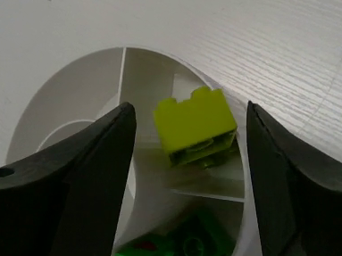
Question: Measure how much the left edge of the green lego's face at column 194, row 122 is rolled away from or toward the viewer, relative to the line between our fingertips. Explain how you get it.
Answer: Normal (right, down, forward): (-0.07, -0.18, -0.98)
Line between the fingertips: (1.00, 0.02, -0.09)
Result: Toward the viewer by 1°.

